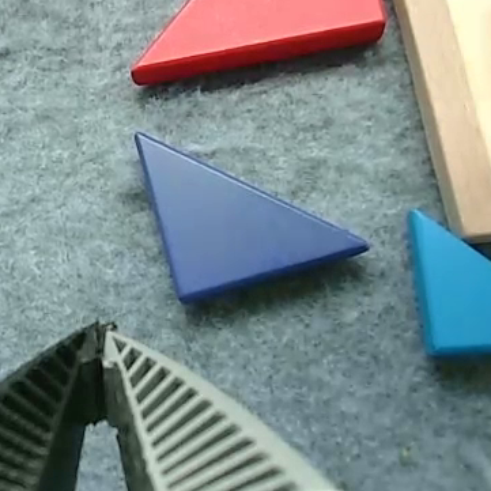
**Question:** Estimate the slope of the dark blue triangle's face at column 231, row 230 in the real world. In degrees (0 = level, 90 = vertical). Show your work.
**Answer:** Normal (right, down, forward): x=-0.02, y=-0.26, z=-0.96
Up: x=-0.05, y=-0.27, z=-0.96
Result: 2 degrees

